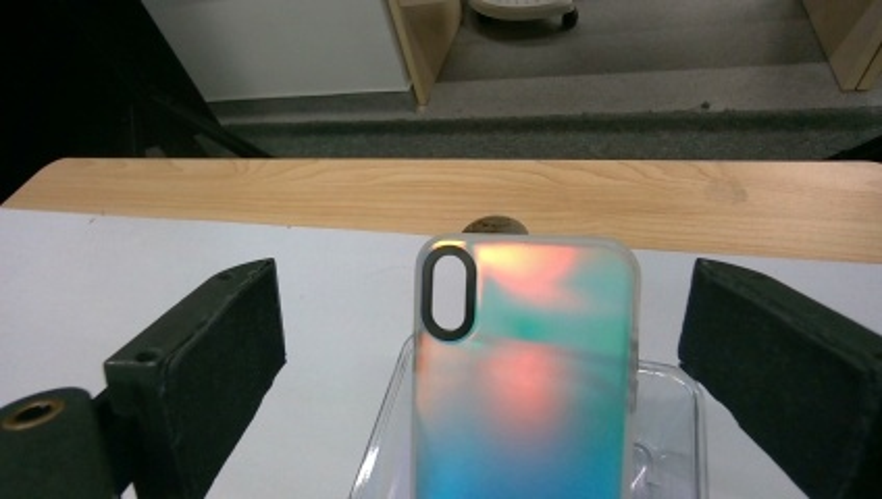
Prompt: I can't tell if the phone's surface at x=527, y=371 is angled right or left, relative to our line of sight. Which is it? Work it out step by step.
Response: Normal (right, down, forward): [-0.32, 0.00, -0.95]
Result: left

